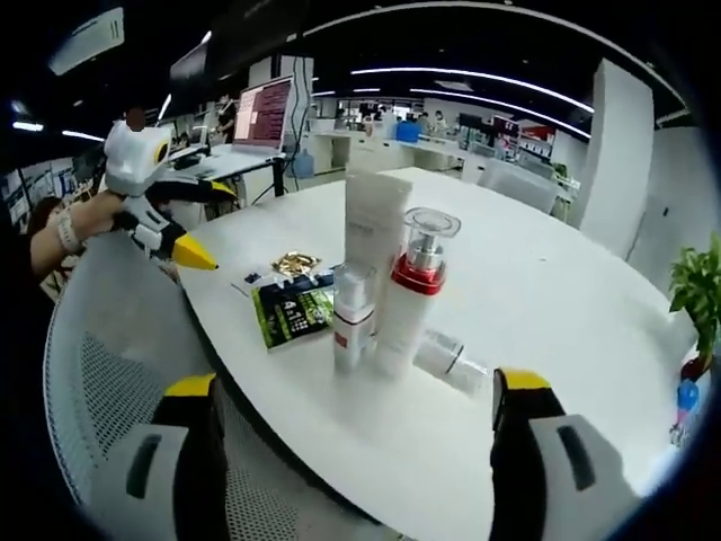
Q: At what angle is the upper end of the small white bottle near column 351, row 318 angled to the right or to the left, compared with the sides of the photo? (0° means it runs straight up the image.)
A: 4 degrees right.
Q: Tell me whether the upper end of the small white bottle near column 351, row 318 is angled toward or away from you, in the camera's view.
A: Toward.
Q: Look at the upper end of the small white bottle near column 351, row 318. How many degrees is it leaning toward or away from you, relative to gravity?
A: 5 degrees away.
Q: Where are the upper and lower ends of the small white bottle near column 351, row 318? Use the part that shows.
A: column 355, row 263 and column 347, row 373
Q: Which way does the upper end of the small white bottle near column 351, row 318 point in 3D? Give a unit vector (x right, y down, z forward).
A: x=0.08, y=-0.86, z=-0.51
